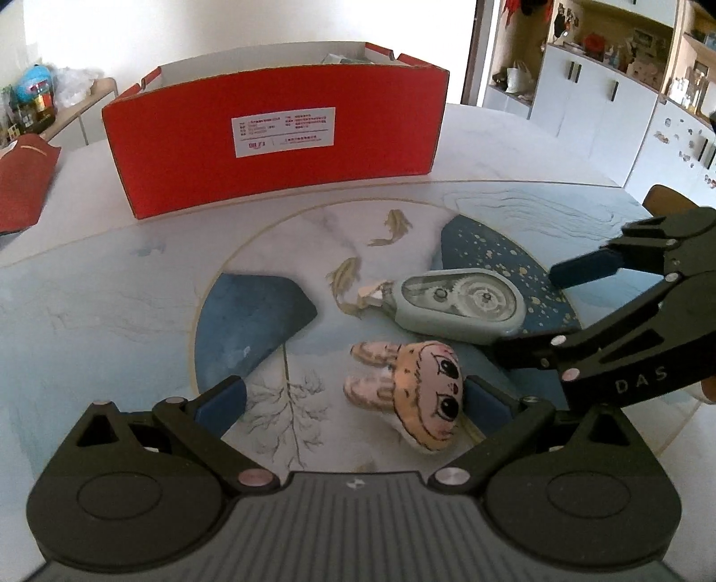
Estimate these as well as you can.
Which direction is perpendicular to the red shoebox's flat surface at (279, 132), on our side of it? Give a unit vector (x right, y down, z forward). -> [0.29, 0.76, -0.59]
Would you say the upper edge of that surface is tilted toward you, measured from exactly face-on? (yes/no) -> Yes
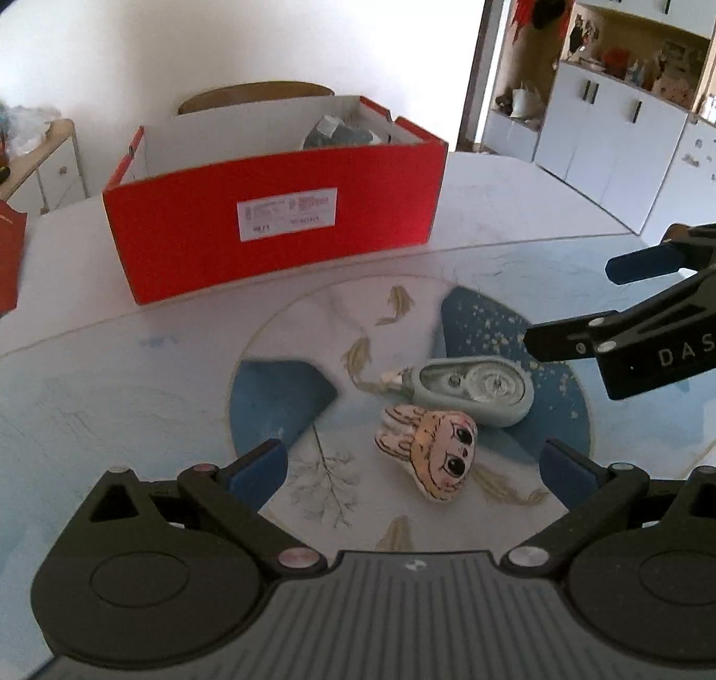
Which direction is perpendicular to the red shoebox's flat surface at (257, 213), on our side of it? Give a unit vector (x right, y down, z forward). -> [0.36, 0.72, -0.60]
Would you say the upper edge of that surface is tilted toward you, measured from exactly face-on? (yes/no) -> Yes
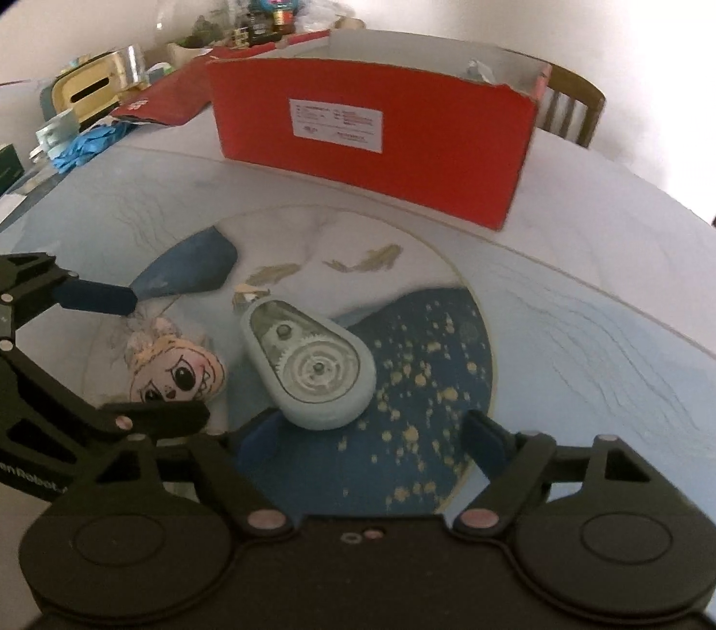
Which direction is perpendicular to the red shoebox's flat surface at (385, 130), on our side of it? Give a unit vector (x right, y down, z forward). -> [-0.48, 0.73, -0.49]
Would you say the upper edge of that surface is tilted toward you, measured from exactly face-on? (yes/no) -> Yes
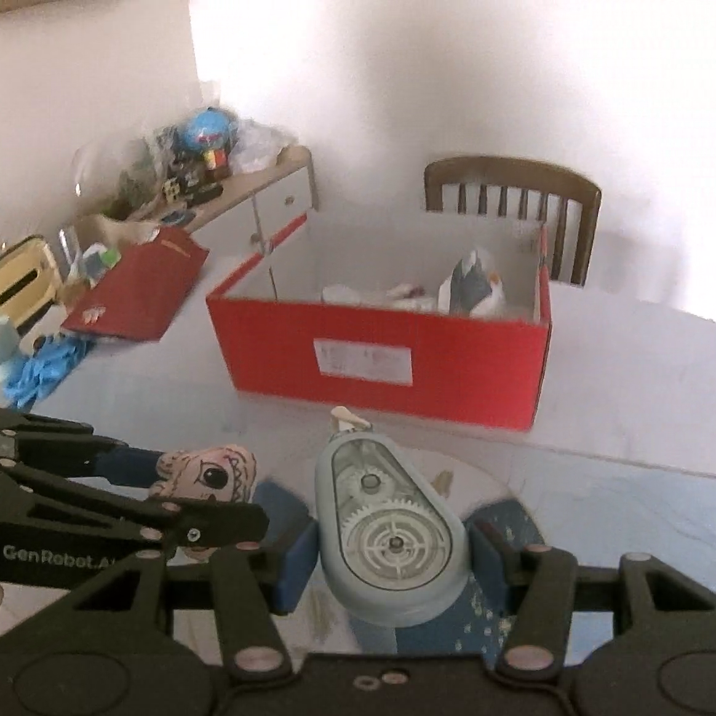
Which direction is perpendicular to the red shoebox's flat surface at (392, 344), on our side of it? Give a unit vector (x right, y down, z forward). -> [-0.32, 0.64, -0.70]
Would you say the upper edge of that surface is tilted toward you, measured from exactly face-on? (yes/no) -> Yes
